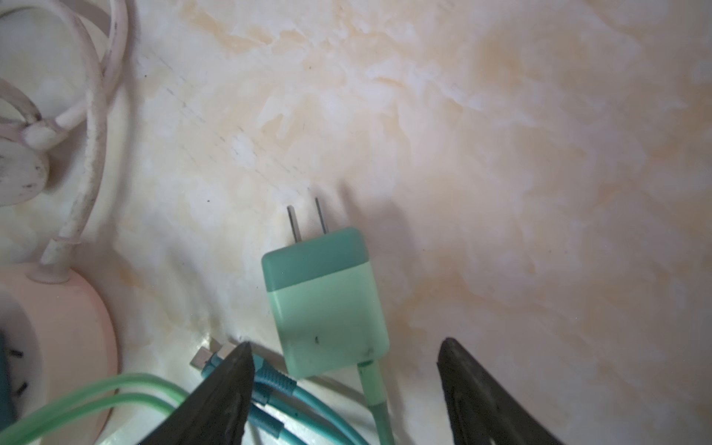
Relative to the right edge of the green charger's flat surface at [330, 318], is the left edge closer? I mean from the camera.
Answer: No
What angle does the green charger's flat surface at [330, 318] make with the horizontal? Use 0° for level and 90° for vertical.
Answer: 4 degrees
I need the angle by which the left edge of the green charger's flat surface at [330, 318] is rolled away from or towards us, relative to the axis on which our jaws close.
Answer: Away from us by 8 degrees
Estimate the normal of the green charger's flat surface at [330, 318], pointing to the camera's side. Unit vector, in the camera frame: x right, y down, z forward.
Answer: x=-0.09, y=0.02, z=-1.00
